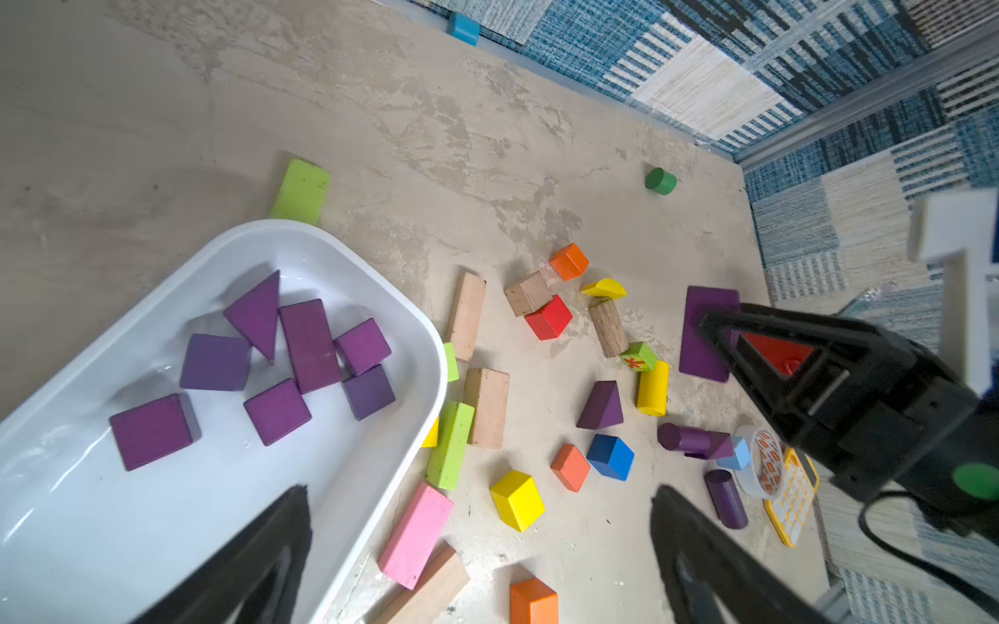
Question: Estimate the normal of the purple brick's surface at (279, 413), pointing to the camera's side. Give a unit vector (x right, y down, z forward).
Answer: (0.53, -0.16, -0.83)

